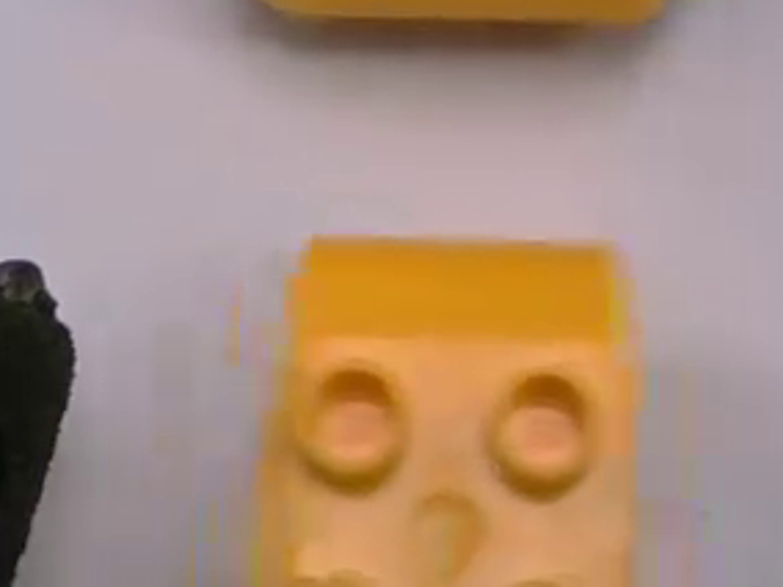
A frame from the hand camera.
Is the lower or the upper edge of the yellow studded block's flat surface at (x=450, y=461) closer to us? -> Lower.
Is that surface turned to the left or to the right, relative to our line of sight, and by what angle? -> 0°.
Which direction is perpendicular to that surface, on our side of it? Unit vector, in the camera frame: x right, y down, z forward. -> x=-0.05, y=-0.31, z=-0.95
